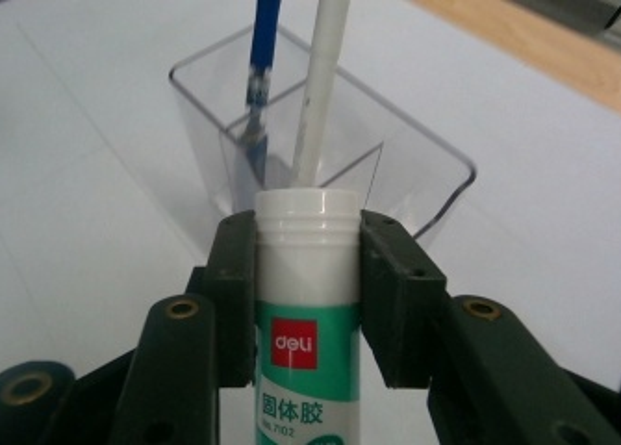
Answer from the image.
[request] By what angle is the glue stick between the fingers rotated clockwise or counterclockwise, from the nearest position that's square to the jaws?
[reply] counterclockwise by 3°
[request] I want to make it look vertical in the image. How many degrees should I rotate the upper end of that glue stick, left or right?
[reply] turn it right by 3°
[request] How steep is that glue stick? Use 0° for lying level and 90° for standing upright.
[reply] 21°
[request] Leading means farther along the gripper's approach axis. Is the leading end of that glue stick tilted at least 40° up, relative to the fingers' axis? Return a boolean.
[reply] true
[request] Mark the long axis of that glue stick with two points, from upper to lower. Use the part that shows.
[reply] (x=302, y=189) and (x=314, y=444)
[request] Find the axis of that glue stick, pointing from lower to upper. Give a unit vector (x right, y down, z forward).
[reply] [-0.05, -0.99, 0.16]
